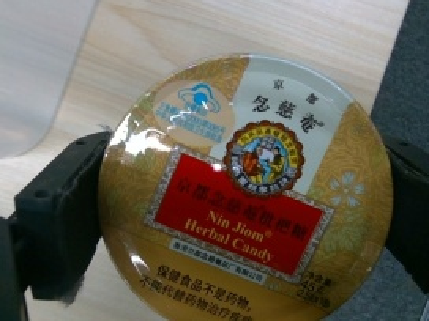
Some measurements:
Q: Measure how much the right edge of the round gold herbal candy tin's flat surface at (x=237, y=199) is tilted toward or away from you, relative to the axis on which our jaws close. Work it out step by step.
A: Normal (right, down, forward): x=0.01, y=0.13, z=-0.99
Line between the fingertips: x=1.00, y=0.00, z=0.03
Result: 1° toward me
